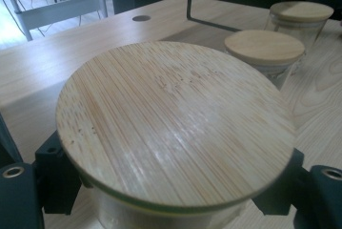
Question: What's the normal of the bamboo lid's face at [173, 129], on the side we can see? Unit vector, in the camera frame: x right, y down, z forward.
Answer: (0.10, -0.69, -0.72)

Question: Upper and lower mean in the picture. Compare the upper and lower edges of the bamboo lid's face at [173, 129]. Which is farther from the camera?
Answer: Upper

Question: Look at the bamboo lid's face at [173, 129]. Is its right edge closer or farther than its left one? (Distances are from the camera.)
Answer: Farther

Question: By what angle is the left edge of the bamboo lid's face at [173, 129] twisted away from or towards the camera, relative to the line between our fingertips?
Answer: Away by 1°

